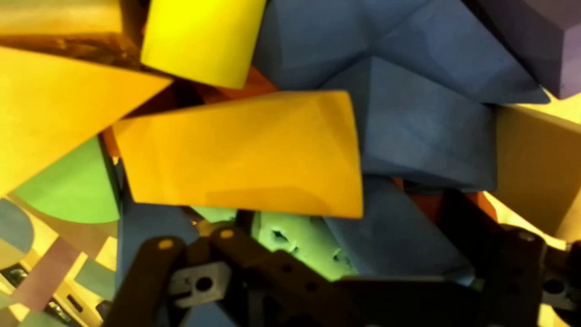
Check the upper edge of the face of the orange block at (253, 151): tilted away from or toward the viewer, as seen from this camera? toward
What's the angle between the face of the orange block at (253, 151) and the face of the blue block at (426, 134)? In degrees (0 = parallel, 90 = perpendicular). 40°
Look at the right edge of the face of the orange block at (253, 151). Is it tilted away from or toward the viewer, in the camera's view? toward
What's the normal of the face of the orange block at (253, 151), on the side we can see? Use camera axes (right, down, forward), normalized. (-0.23, 0.39, -0.89)
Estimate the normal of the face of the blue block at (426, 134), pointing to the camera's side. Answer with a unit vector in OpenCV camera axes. (0.32, -0.02, -0.95)
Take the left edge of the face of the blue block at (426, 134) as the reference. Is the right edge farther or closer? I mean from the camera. farther
